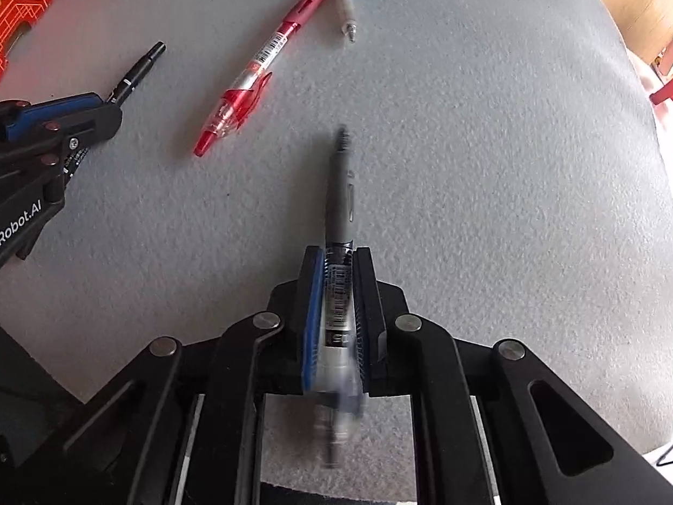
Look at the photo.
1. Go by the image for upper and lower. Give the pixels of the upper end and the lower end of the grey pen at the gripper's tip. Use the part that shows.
<340, 127> and <338, 465>
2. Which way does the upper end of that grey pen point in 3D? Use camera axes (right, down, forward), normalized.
(0.01, -0.97, 0.22)
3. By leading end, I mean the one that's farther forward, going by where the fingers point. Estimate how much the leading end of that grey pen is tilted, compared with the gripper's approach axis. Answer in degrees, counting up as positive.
49
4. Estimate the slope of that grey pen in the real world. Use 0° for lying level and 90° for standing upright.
3 degrees
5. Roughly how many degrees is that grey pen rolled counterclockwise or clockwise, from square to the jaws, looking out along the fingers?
0 degrees
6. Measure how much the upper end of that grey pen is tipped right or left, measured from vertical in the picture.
0 degrees
